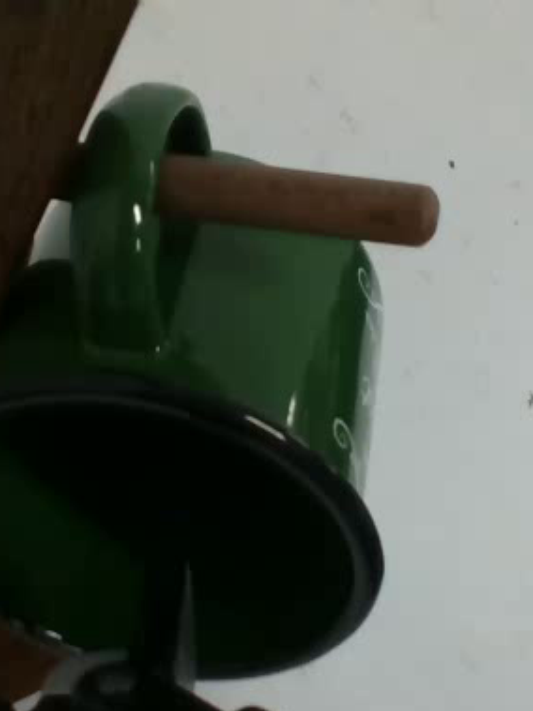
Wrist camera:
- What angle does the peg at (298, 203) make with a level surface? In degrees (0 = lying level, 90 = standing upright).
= 36°.
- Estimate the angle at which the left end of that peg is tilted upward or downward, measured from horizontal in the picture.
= 8° up.
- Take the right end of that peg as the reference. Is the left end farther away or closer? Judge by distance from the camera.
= Farther away.
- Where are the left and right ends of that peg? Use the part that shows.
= (160, 183) and (437, 222)
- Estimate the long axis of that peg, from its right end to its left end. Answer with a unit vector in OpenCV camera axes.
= [-0.95, -0.17, 0.27]
